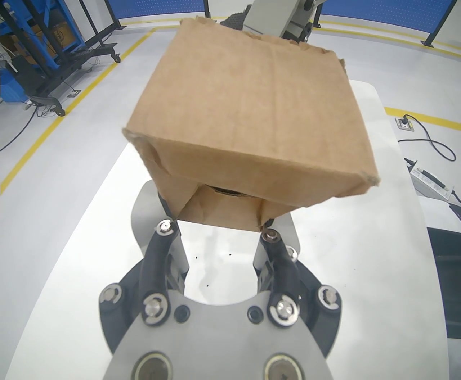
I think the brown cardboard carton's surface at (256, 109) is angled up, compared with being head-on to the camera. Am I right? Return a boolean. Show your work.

Normal (right, down, forward): (0.14, -0.44, -0.89)
Result: true

